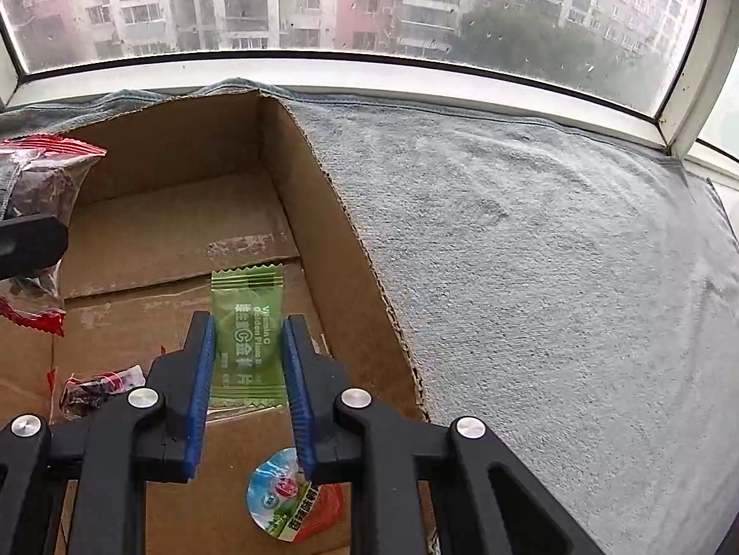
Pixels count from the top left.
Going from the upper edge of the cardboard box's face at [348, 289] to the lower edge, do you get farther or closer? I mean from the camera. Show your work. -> Normal (right, down, forward): x=-0.85, y=0.14, z=-0.50
Result: farther
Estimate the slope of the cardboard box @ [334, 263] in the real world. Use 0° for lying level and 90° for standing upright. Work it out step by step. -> Ends: lower [396, 427]; upper [262, 100]
Axis, upper to lower (right, down, forward): x=0.38, y=0.84, z=-0.39
Up: x=0.22, y=-0.50, z=-0.84
Result: 0 degrees
